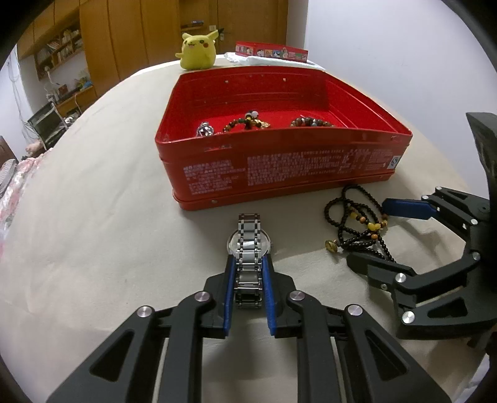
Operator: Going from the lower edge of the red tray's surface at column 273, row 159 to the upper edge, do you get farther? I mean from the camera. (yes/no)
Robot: No.
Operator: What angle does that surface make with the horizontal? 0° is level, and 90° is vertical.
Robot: 89 degrees.
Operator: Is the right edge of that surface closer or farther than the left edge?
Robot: Farther.
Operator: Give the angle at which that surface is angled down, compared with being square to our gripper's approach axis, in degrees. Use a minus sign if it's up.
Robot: 37
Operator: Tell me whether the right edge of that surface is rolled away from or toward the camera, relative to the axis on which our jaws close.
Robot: Away.
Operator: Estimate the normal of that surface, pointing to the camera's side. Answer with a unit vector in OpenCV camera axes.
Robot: (0.21, 0.74, -0.63)
